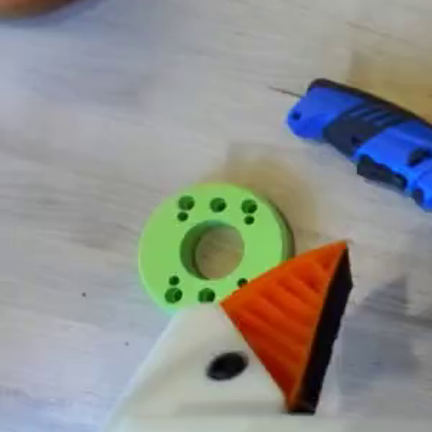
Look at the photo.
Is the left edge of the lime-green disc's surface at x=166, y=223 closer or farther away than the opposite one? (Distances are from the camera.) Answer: Farther away
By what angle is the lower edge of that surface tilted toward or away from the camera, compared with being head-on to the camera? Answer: Toward by 12 degrees
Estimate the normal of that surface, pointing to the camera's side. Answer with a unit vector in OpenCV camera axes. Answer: x=-0.31, y=-0.21, z=-0.93
